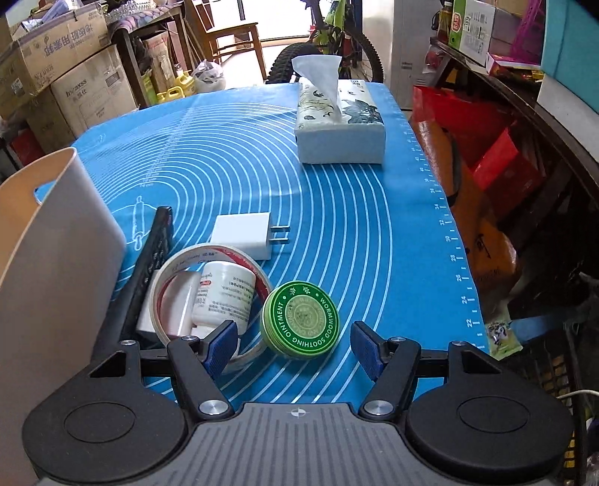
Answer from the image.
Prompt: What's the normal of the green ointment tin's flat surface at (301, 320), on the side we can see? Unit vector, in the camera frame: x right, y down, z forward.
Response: [0.37, -0.45, -0.81]

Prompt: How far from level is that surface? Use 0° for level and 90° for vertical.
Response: 27 degrees

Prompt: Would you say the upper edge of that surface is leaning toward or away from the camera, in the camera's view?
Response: away from the camera

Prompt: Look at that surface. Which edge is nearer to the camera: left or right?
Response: the left edge

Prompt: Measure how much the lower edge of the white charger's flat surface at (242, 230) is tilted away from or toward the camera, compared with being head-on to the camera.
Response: toward the camera by 42 degrees

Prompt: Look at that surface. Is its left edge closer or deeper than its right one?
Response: deeper

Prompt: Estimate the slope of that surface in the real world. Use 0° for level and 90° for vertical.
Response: 0 degrees

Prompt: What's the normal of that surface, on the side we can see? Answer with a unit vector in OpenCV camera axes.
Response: [-0.08, -0.62, -0.78]

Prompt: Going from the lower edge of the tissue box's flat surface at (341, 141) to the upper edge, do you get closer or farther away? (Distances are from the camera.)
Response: closer

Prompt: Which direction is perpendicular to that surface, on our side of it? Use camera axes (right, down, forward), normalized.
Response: [-0.05, 0.81, -0.59]

